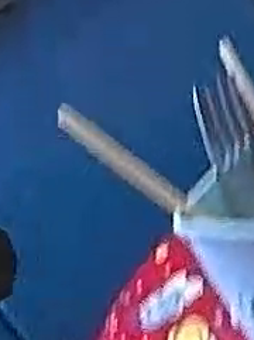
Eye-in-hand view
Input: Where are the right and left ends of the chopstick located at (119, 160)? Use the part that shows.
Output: (184, 210) and (56, 110)
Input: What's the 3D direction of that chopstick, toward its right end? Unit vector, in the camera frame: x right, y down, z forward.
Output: [0.80, 0.59, 0.10]
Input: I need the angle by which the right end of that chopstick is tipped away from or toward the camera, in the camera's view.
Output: Away by 5 degrees.
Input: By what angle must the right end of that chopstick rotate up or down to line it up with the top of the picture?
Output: Turn it up by 38 degrees.
